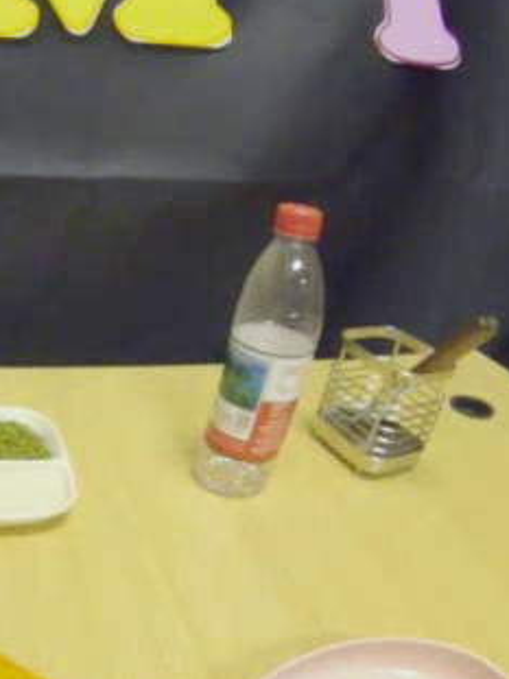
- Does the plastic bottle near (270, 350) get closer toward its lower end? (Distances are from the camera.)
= No
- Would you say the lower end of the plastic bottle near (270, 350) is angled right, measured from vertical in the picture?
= No
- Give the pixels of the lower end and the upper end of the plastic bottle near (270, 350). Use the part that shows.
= (223, 494) and (299, 203)
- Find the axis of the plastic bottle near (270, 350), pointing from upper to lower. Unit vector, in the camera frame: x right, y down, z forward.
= x=-0.21, y=0.96, z=0.20
